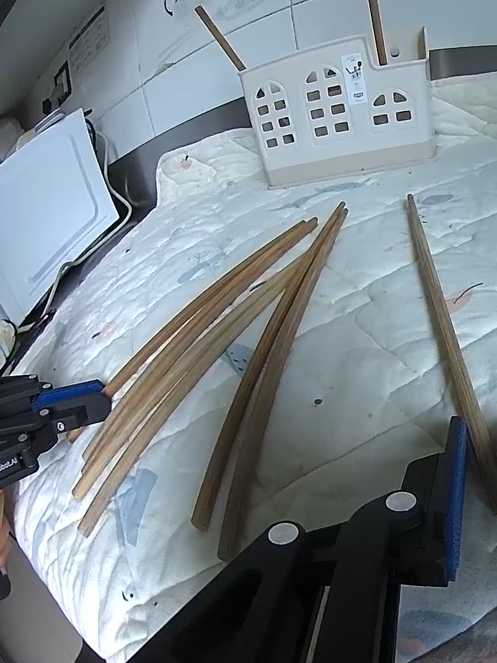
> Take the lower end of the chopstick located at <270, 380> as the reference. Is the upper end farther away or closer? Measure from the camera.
Farther away.
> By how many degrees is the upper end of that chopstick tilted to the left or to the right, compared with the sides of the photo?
Right by 19 deg.
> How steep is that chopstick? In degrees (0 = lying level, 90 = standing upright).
1 deg.
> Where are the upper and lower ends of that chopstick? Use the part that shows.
<344, 208> and <226, 561>
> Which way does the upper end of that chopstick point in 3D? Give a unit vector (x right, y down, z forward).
[0.35, -0.69, 0.63]
